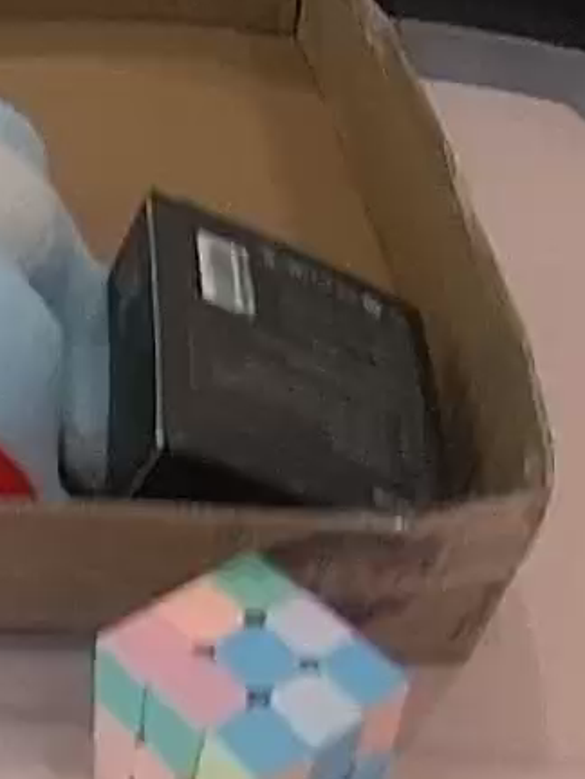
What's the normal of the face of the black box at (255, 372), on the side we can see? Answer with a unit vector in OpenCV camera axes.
(0.44, -0.62, -0.65)
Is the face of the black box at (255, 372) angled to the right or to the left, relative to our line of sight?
Right
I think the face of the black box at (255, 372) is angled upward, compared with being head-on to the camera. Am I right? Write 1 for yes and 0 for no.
1
